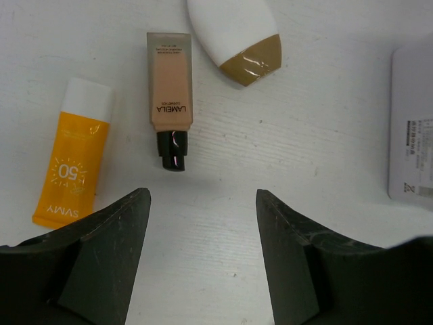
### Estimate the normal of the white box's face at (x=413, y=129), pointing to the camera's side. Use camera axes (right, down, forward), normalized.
[-0.99, -0.01, -0.12]

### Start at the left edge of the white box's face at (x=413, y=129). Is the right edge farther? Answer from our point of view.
Nope.

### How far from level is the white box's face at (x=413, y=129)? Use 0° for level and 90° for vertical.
88°.

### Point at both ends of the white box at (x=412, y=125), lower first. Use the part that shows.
(x=411, y=206) and (x=412, y=38)

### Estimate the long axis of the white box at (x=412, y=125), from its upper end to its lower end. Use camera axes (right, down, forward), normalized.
[-0.01, 1.00, -0.02]

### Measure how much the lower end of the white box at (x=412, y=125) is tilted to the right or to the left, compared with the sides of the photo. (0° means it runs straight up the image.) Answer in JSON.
{"direction": "none", "degrees": 0}

